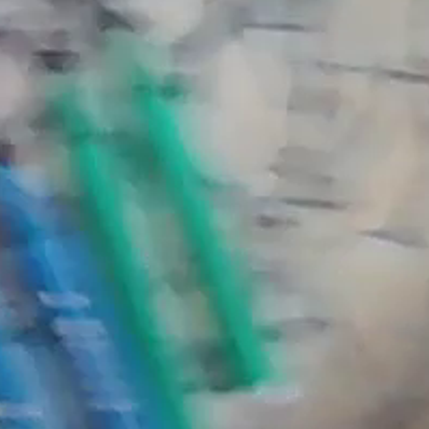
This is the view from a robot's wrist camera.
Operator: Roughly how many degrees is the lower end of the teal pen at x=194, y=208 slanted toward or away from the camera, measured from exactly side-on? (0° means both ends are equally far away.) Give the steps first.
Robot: Ends: lower x=263, y=386; upper x=125, y=31
Axis, upper to lower (right, down, forward): [0.36, 0.93, 0.11]
Result: away from the camera by 6°
